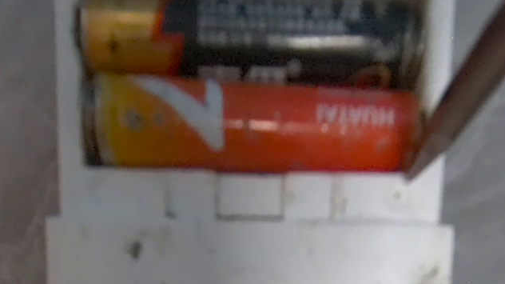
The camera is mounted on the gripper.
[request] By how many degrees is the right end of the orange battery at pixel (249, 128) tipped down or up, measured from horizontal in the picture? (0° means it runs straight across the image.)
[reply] Down by 3°
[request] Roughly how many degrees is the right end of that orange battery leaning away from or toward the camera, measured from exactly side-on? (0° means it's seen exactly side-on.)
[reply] 0°
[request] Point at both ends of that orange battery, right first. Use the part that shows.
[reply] (415, 137) and (82, 119)
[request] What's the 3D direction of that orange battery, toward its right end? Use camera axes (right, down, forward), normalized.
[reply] [1.00, 0.05, 0.00]
